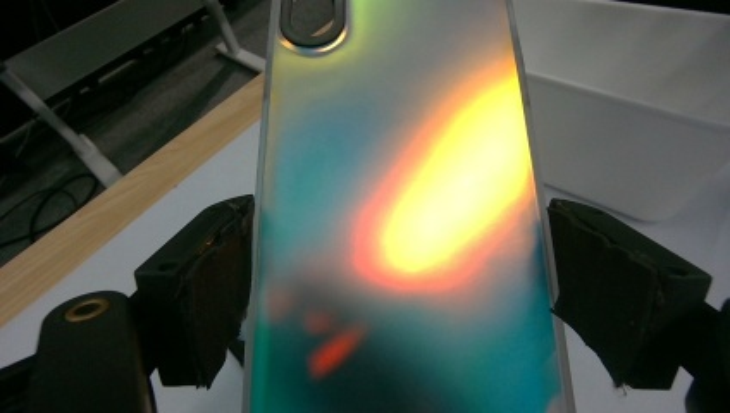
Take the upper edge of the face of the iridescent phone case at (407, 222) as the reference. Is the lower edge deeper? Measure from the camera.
no

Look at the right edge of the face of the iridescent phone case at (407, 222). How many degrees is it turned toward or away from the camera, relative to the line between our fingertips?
1 deg away from the camera

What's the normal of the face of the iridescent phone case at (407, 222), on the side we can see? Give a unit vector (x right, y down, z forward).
x=0.01, y=-0.23, z=-0.97

